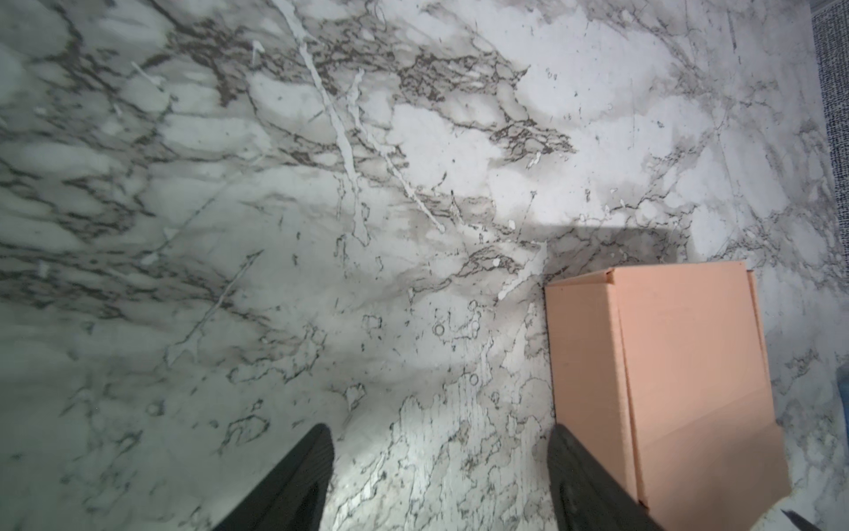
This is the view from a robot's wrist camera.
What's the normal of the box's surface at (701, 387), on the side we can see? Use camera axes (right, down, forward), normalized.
(0.38, -0.16, -0.91)
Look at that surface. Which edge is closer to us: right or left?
the left edge
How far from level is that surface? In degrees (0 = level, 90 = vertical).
3°
